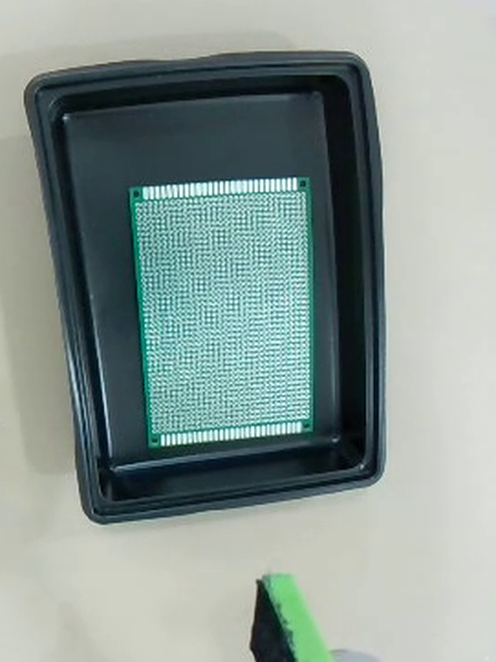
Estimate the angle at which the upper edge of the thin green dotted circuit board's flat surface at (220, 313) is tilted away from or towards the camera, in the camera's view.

Towards by 12°

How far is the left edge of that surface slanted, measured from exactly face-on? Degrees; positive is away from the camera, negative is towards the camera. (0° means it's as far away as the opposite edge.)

-11

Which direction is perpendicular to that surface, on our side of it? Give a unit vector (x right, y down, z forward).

[0.22, 0.23, -0.95]

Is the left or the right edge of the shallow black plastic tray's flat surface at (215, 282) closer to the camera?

Left

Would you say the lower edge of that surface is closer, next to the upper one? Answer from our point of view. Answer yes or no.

No

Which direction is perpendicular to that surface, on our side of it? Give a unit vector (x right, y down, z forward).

[0.22, 0.24, -0.95]

